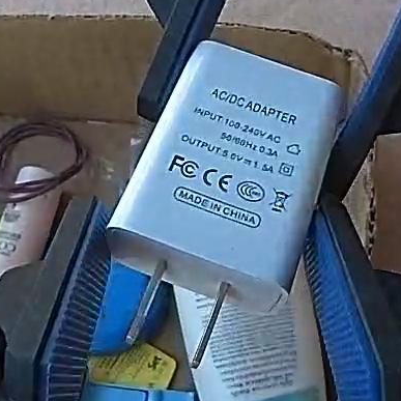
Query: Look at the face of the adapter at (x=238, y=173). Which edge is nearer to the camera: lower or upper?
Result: Lower.
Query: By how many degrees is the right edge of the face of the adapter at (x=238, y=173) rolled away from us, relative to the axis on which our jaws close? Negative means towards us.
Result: 9
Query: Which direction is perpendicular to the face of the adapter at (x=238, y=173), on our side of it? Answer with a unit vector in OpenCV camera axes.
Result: (0.16, -0.45, -0.88)
